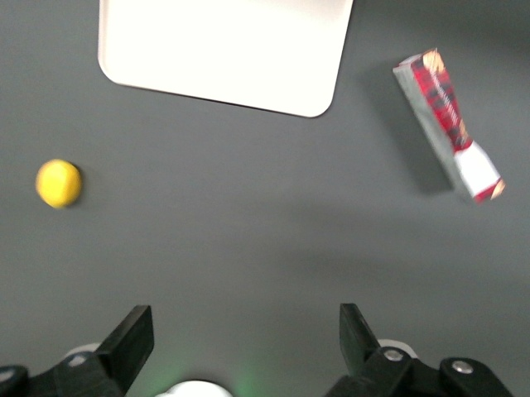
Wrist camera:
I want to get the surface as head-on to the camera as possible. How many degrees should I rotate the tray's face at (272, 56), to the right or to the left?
Turn it right by 3°
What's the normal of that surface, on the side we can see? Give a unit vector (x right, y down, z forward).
(-0.07, 0.22, -0.97)
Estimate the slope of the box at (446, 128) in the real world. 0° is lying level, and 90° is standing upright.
3°
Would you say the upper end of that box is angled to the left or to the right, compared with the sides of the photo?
Left
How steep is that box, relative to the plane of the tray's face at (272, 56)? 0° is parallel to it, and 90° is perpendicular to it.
4°
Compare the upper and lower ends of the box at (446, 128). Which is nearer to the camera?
Upper
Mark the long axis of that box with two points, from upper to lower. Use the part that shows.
(410, 56) and (483, 201)
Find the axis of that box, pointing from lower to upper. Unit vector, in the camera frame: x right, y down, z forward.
(-0.56, -0.80, -0.22)
